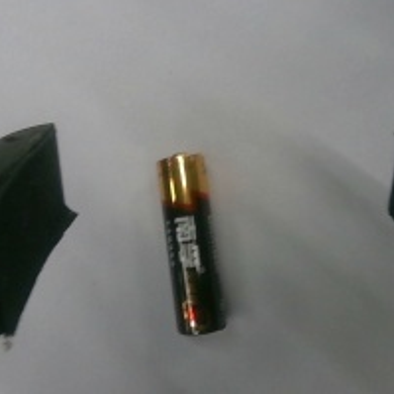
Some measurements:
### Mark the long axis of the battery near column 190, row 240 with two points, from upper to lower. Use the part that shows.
column 180, row 153 and column 200, row 334

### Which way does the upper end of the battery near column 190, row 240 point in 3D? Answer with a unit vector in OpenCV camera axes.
x=-0.11, y=-0.99, z=0.00

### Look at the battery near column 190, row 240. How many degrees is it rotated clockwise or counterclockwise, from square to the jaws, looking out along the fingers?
7 degrees counterclockwise

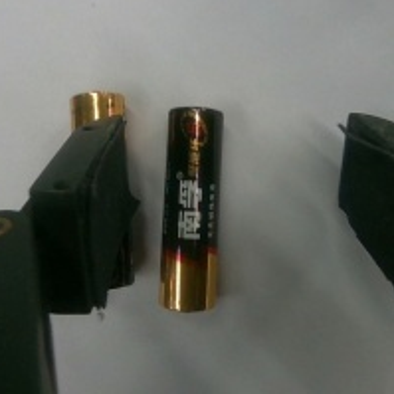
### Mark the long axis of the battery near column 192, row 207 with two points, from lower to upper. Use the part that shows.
column 188, row 312 and column 196, row 107

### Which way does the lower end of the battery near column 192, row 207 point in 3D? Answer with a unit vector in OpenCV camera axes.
x=-0.04, y=1.00, z=0.07

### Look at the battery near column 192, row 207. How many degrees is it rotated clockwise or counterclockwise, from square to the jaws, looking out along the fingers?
2 degrees clockwise

